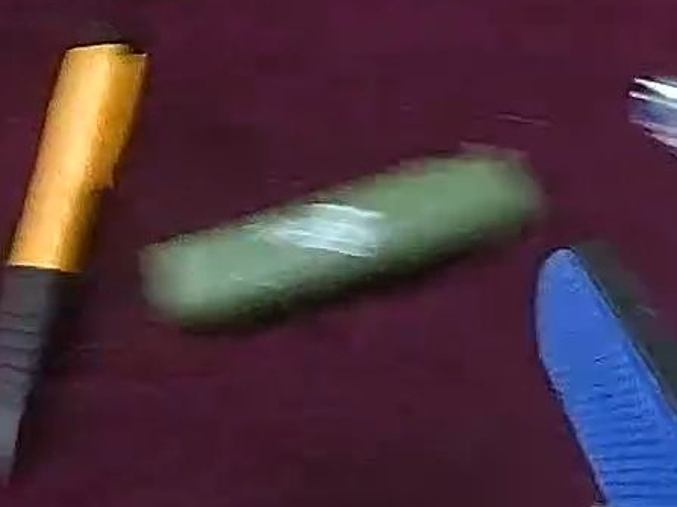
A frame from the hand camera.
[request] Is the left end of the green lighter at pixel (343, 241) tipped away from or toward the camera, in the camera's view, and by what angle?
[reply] 0 degrees.
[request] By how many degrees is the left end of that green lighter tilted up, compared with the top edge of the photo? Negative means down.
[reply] -17
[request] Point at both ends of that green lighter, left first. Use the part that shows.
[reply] (145, 298) and (537, 177)
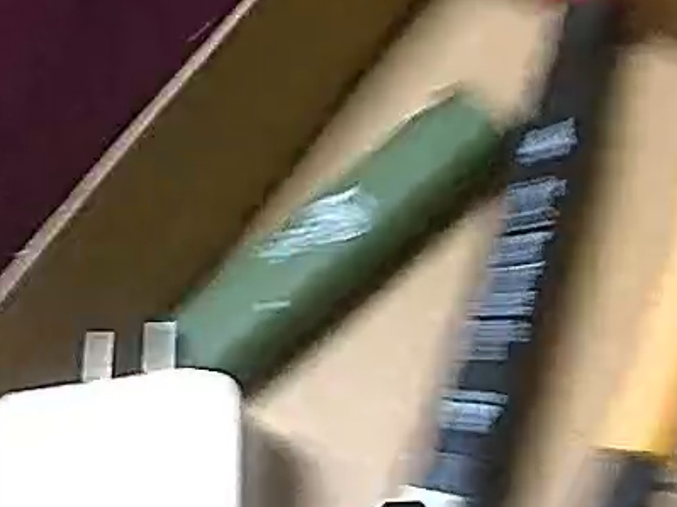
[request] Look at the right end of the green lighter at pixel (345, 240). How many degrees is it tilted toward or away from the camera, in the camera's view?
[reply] 11 degrees away.
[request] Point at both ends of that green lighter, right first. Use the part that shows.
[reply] (501, 104) and (187, 375)
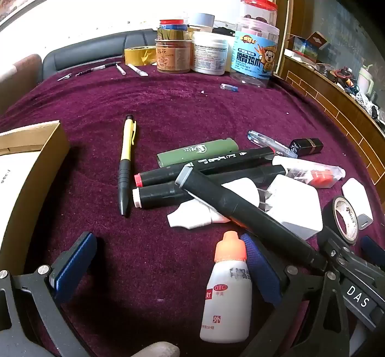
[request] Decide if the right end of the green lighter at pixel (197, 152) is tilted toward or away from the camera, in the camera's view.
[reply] Away.
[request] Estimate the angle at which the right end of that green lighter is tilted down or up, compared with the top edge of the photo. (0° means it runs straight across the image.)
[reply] 13 degrees up.
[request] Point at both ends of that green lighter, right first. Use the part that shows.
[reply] (237, 143) and (157, 162)
